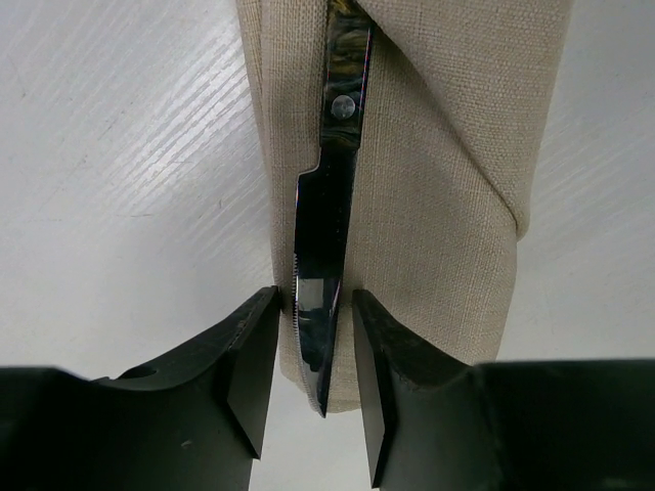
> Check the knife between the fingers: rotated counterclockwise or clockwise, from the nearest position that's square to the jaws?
Clockwise
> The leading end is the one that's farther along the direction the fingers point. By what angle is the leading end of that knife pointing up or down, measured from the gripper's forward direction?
58° up
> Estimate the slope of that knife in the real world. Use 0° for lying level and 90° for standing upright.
12°
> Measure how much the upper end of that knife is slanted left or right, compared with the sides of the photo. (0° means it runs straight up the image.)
7° right
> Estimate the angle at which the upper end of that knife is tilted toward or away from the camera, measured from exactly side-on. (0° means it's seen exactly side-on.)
18° toward
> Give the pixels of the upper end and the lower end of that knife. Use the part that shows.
(354, 0) and (303, 414)
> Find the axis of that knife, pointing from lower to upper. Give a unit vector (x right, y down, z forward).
[0.12, -0.94, -0.32]
